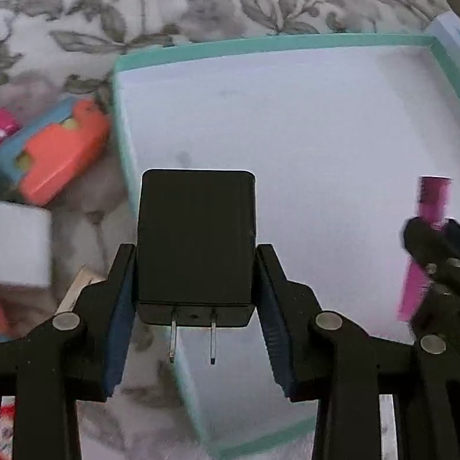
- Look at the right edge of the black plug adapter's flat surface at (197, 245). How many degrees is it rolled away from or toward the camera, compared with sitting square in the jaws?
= Toward by 3°
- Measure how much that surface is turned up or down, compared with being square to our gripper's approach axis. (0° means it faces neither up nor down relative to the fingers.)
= Up by 45°
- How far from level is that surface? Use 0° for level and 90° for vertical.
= 10°
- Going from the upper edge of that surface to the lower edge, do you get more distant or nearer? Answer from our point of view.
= Nearer
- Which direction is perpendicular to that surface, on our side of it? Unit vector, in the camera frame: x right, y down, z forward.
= x=0.06, y=-0.32, z=-0.95
